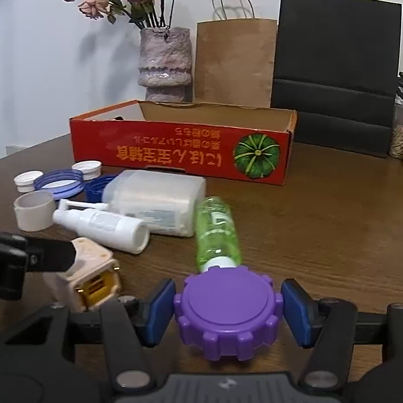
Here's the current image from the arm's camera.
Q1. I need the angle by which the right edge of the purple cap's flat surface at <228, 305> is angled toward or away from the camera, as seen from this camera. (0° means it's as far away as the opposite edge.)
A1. 0°

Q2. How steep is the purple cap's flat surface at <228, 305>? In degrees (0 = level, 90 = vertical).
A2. 12°

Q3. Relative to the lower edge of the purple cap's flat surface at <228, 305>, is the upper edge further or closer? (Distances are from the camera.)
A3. Further

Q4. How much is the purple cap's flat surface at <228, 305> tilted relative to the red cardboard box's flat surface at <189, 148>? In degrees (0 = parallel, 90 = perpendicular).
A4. 81°

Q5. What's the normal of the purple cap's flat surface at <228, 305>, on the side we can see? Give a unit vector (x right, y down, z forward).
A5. [-0.04, -0.81, -0.58]

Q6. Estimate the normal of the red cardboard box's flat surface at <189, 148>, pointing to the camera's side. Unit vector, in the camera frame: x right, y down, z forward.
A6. [-0.29, 0.44, -0.85]

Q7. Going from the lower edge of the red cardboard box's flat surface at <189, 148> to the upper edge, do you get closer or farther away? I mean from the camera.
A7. Closer

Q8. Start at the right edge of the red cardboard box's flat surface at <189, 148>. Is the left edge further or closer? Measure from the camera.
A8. Further

